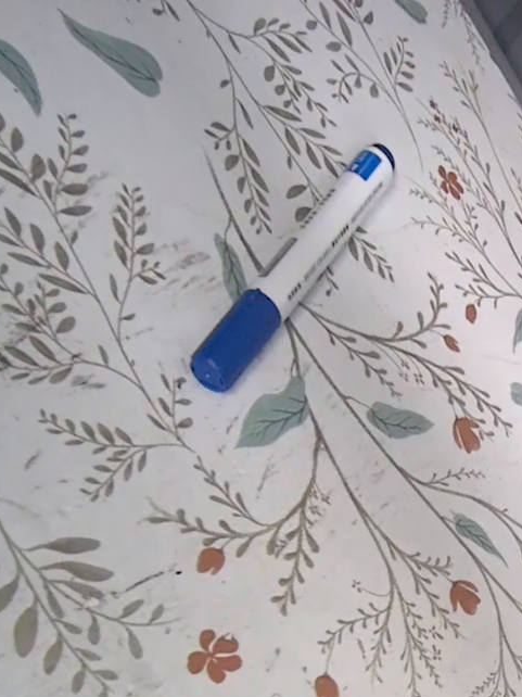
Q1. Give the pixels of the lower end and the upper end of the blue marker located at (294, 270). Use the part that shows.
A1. (201, 384) and (389, 151)

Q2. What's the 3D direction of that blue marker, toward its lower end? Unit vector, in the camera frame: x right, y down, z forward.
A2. (-0.52, 0.62, -0.59)

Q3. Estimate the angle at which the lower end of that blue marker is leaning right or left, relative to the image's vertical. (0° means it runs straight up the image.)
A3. 39° left.

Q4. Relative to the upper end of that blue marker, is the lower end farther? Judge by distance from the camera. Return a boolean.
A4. False

